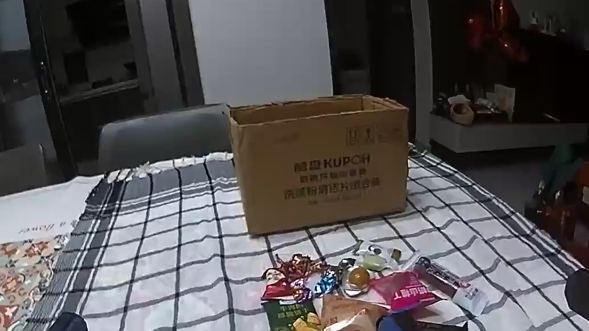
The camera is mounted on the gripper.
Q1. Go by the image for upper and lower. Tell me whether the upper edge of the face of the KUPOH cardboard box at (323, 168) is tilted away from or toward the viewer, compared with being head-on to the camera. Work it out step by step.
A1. Normal (right, down, forward): (0.22, 0.33, -0.92)
Result: Toward the viewer

